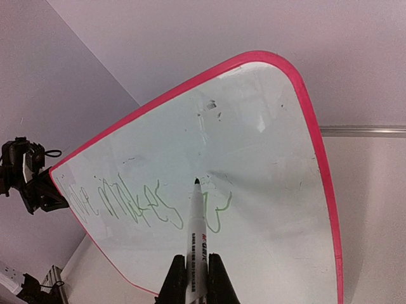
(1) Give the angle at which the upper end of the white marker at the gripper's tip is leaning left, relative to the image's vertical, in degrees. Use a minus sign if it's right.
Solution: 0
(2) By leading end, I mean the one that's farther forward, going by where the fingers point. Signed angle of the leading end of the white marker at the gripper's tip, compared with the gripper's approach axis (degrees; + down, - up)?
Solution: 4
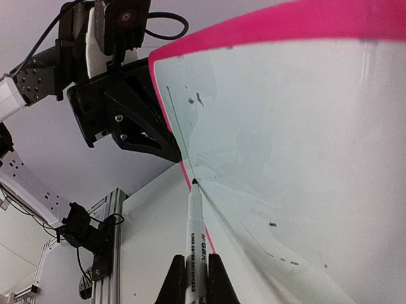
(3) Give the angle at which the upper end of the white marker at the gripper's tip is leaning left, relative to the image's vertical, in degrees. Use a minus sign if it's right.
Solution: 1
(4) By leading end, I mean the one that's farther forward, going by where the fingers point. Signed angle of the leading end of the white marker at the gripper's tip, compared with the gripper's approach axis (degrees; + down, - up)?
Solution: -5
